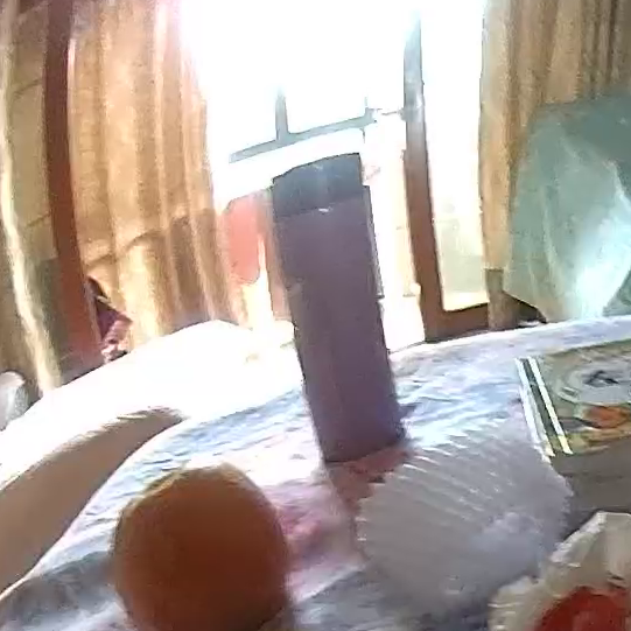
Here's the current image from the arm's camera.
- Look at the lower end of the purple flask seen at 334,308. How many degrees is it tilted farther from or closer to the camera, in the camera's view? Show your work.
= Ends: lower 369,454; upper 310,162
Axis, upper to lower (right, down, forward): (0.27, 0.96, 0.09)
Result: 6 degrees farther
